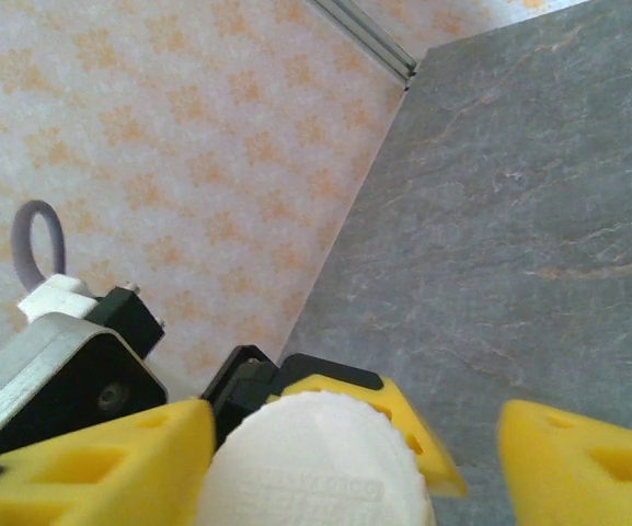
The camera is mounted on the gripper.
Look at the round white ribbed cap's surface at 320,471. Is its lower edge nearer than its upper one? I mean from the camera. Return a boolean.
true
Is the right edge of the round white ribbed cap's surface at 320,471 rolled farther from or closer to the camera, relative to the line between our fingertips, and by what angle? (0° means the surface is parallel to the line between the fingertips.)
6 deg closer
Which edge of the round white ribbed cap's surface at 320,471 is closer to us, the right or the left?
right
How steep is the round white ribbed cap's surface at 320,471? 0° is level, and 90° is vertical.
43 deg
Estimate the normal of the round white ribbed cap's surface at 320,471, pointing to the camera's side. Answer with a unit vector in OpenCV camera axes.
(-0.17, -0.62, -0.77)
